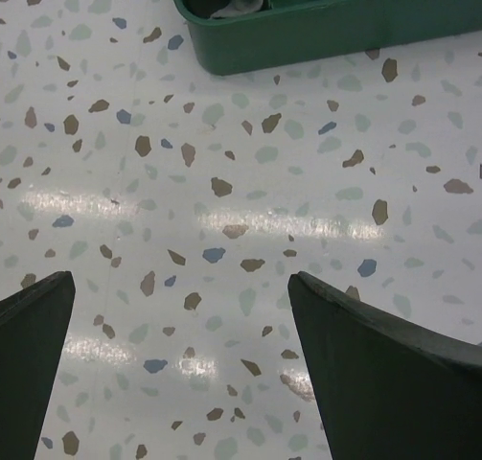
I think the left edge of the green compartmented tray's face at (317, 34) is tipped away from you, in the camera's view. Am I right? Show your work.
Normal (right, down, forward): x=0.14, y=0.99, z=-0.02
Result: No.

